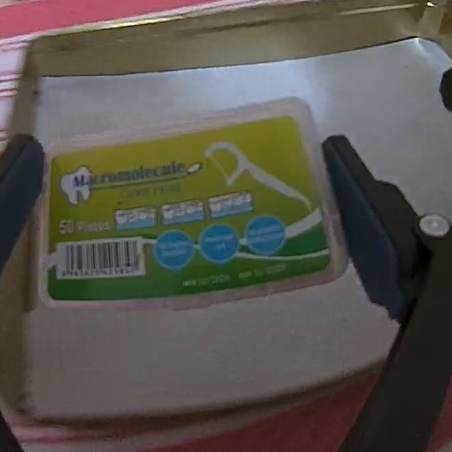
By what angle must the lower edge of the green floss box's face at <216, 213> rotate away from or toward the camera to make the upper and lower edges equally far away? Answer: Turn it 17° away from the camera.
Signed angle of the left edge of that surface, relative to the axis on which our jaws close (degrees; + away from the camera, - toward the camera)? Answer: 5
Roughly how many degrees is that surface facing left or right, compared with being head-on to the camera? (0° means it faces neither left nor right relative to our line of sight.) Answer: 0°.
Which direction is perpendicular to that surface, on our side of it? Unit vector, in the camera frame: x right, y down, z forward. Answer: [0.03, -0.26, -0.97]
